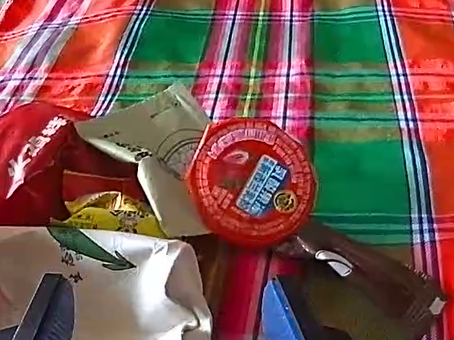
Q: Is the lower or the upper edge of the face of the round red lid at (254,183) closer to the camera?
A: Upper
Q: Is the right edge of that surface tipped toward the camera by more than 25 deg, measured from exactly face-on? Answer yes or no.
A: No
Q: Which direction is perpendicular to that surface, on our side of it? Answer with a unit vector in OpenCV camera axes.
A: [-0.28, 0.26, -0.92]
